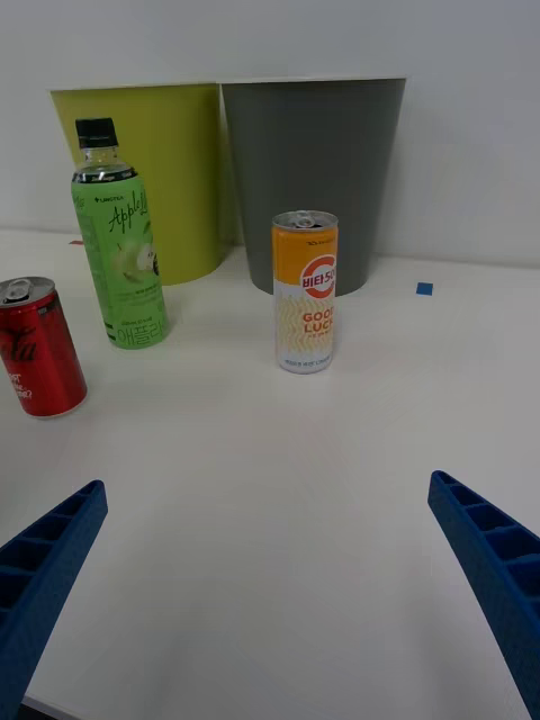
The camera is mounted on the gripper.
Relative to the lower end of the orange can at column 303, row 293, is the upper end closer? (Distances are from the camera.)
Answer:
Yep.
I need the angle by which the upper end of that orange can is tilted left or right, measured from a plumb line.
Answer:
2 degrees left.
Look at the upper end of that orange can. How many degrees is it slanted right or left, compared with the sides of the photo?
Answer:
2 degrees left.
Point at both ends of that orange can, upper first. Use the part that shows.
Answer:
column 300, row 210 and column 305, row 372
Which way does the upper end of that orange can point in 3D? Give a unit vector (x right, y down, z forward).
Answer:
[-0.07, -0.84, -0.54]
